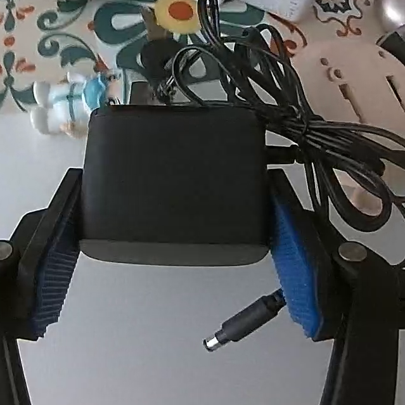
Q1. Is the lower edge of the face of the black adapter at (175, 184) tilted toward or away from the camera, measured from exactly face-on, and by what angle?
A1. 13 deg toward the camera

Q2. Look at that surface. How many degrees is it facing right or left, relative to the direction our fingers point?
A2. 0 deg

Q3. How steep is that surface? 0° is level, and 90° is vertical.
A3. 2 deg

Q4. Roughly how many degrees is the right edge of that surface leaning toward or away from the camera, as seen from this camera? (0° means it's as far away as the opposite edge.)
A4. 1 deg away from the camera

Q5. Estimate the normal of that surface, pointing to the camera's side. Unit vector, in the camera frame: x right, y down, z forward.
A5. [0.08, -0.17, -0.98]

